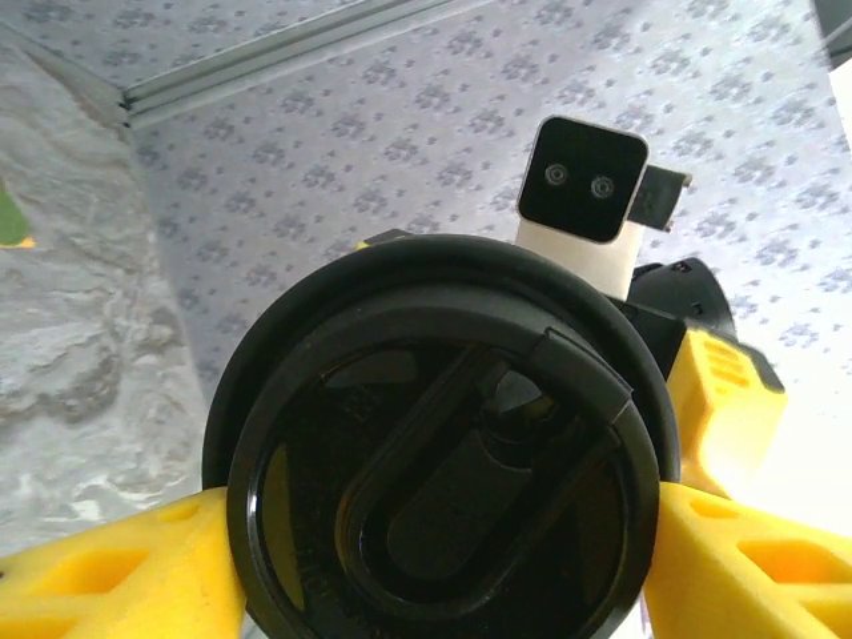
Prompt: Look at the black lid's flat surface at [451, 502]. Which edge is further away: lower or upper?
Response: Lower.

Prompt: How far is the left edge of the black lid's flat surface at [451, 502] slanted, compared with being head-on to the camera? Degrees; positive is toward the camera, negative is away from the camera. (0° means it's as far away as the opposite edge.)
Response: -1

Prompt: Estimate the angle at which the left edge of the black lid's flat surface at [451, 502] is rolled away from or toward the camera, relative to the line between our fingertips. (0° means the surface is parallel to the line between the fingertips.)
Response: 2 degrees away.

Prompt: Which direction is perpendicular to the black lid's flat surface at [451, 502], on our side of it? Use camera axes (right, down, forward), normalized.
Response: [-0.06, 0.11, -0.99]

